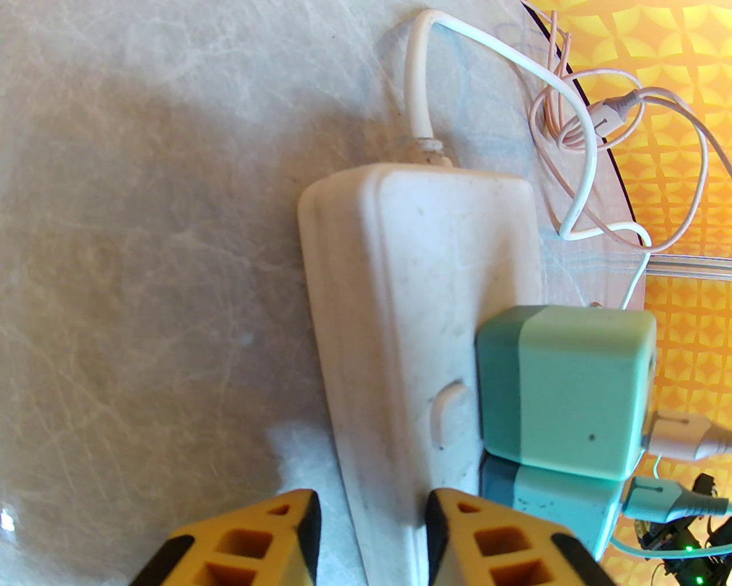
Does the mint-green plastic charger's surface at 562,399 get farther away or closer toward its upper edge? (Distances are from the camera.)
closer

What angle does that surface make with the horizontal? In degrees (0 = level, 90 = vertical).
84 degrees

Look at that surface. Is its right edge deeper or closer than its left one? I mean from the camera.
closer

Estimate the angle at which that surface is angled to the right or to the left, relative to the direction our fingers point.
left by 44 degrees

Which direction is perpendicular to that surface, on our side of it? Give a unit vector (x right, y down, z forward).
x=-0.65, y=0.23, z=-0.72

